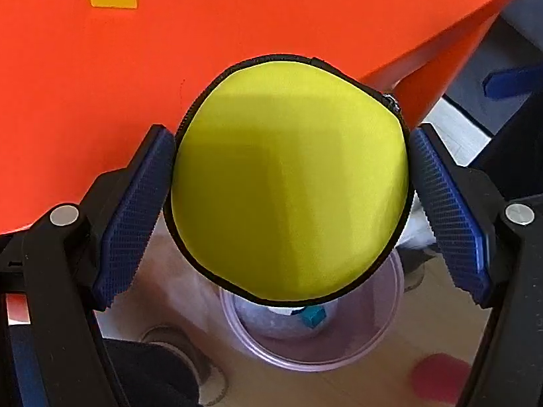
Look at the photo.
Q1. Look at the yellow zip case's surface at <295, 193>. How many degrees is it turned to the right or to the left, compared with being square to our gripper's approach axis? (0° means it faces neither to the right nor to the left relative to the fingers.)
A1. 2 degrees to the left

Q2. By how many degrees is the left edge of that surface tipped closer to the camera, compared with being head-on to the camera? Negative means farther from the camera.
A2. 0

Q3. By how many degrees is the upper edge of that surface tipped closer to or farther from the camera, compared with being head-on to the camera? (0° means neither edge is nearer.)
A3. 4 degrees farther from the camera

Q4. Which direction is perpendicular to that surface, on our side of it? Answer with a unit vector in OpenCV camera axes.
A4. [-0.06, -0.04, -1.00]

